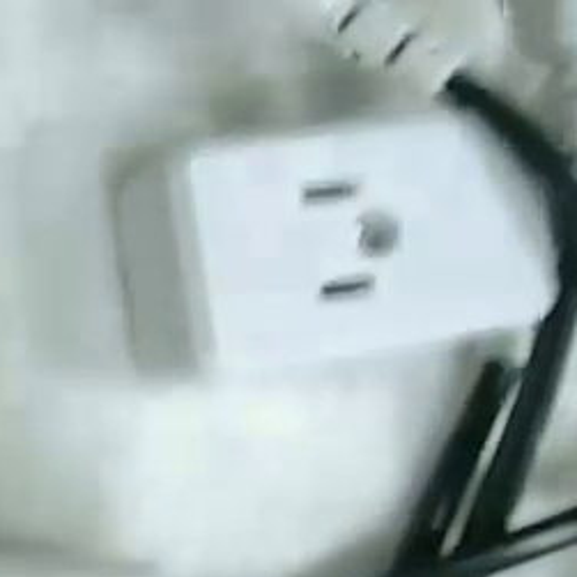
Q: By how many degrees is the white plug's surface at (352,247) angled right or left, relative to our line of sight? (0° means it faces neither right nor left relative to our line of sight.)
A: Right by 32°.
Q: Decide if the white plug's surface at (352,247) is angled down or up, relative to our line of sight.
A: Up.
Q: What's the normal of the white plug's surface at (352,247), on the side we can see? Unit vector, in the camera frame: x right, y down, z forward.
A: x=0.48, y=-0.18, z=-0.86
